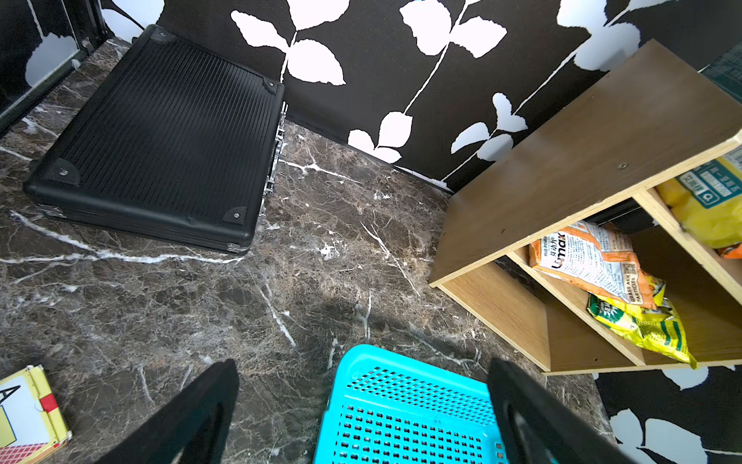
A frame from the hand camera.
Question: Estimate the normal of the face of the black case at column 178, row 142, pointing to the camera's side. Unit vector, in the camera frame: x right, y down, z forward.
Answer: x=0.51, y=-0.44, z=-0.74

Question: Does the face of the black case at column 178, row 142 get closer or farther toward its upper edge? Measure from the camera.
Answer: Farther

